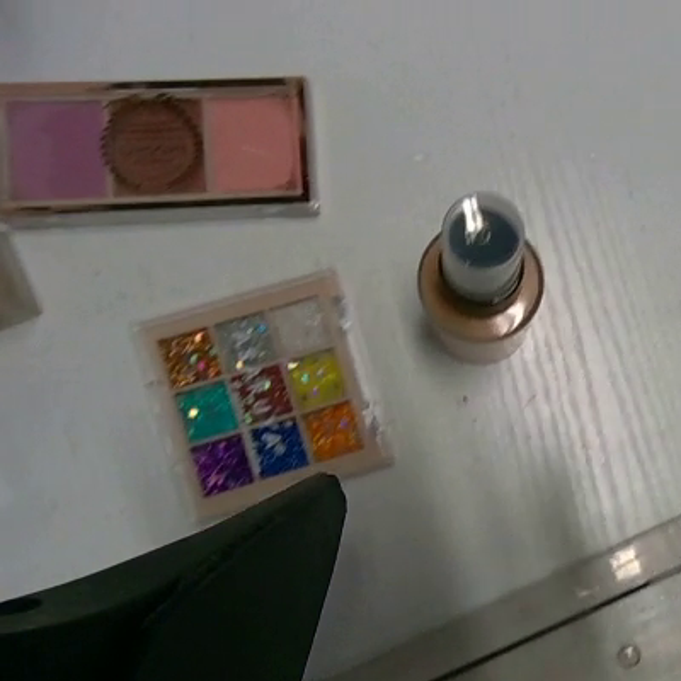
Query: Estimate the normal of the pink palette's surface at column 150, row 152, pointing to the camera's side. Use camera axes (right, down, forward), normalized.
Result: x=-0.20, y=-0.17, z=-0.97
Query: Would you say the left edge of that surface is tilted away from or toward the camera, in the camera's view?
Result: away
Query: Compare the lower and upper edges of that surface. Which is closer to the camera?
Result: lower
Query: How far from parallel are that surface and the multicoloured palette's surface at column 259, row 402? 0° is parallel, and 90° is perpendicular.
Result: 1°
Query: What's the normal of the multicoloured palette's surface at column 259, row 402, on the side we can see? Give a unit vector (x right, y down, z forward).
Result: x=-0.20, y=-0.18, z=-0.96
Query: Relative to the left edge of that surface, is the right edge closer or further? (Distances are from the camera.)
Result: closer
